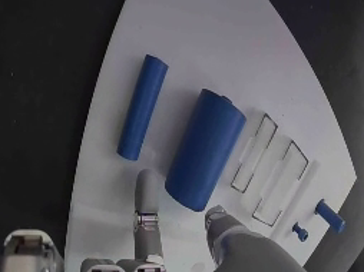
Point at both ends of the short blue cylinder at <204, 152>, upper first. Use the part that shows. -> <228, 99> and <181, 204>
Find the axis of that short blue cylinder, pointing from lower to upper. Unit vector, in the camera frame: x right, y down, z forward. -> x=0.45, y=-0.89, z=-0.06
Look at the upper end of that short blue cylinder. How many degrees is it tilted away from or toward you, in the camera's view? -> Toward me by 4°
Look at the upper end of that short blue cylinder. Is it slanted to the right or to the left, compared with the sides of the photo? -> To the right
